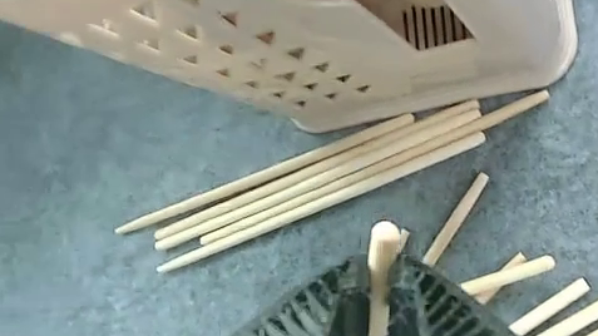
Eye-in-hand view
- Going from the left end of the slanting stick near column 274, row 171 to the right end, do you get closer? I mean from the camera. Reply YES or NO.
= YES
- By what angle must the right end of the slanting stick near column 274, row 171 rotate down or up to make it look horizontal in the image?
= turn it down by 21 deg
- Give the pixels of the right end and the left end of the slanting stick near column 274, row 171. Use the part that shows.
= column 413, row 117 and column 116, row 233
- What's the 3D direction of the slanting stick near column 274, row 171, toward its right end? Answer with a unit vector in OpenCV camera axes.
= x=0.79, y=-0.31, z=-0.53
